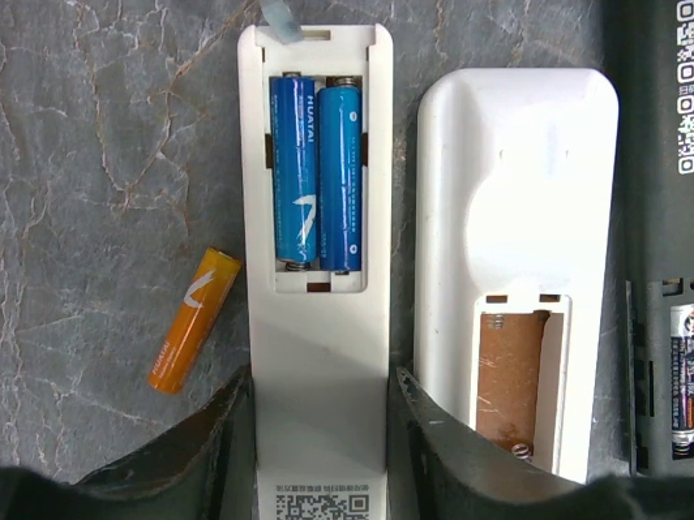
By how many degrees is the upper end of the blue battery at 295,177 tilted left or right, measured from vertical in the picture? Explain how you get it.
Ends: upper 292,76; lower 297,270
Result: left by 1 deg
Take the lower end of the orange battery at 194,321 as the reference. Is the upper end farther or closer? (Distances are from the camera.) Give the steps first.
Ends: upper 225,253; lower 161,391
Axis, lower to upper (right, down, forward): [0.46, -0.88, -0.12]
Result: closer
